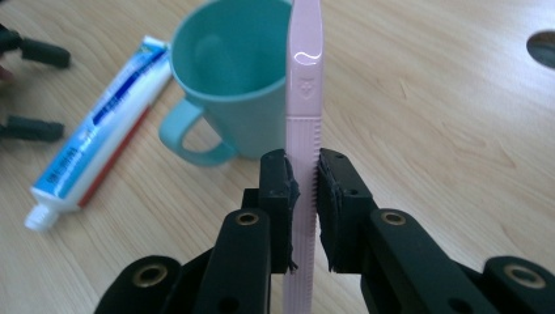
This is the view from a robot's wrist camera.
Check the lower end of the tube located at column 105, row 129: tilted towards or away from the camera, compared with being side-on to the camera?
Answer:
towards
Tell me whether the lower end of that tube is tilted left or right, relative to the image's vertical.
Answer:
left
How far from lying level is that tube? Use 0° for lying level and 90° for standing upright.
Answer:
4°
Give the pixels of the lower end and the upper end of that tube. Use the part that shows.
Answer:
column 35, row 230 and column 165, row 44
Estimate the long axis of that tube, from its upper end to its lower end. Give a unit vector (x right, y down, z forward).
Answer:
x=-0.31, y=0.85, z=-0.42
